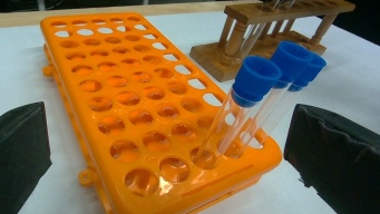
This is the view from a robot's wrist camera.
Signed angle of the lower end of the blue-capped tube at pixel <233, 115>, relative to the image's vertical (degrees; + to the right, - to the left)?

-31

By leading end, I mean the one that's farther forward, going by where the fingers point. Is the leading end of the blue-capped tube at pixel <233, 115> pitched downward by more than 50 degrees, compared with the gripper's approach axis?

Yes

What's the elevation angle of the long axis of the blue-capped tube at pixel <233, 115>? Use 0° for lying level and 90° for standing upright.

84 degrees

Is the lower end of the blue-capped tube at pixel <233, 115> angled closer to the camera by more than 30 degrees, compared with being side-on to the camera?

No

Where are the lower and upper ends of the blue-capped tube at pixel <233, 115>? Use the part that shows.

<201, 167> and <267, 59>

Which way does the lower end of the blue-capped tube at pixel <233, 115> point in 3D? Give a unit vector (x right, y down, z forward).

x=-0.25, y=0.66, z=0.71

